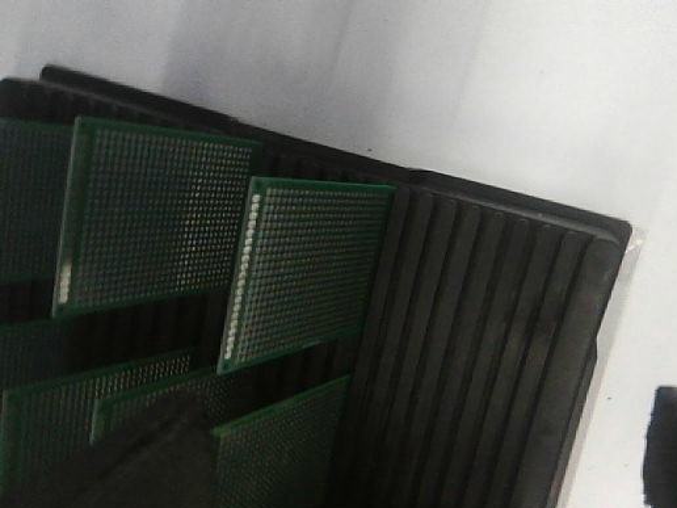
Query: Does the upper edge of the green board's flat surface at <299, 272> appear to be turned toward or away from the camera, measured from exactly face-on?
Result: toward
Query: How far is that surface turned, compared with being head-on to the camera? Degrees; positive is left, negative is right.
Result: -54
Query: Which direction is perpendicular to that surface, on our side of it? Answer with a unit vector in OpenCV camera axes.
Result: (0.81, 0.27, -0.53)
